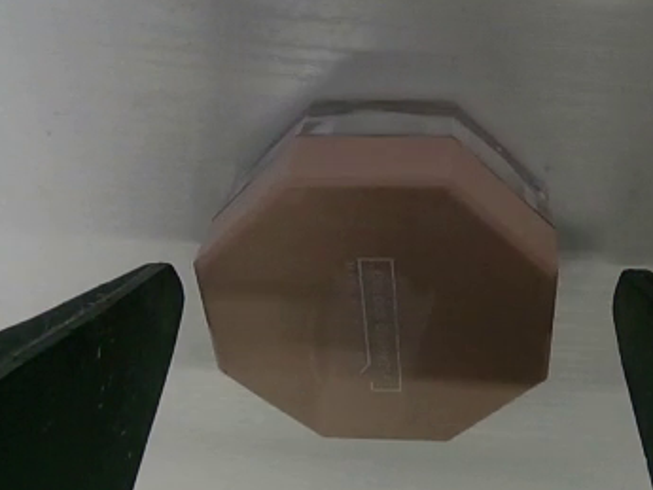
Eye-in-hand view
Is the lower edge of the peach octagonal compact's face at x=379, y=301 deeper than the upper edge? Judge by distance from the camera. yes
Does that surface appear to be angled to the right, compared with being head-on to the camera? no
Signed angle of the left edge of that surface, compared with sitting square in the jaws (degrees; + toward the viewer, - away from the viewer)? -3
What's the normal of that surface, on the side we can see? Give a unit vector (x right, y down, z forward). (-0.17, 0.58, -0.79)
